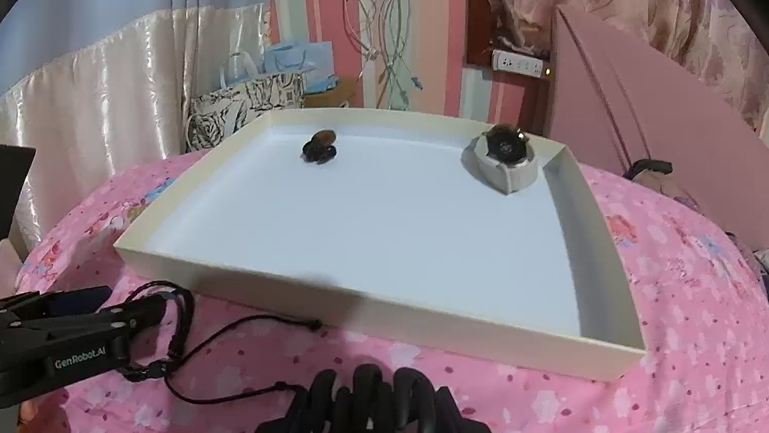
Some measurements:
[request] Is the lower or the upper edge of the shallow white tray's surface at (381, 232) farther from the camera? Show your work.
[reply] Normal (right, down, forward): x=0.00, y=-0.79, z=-0.61
Result: upper
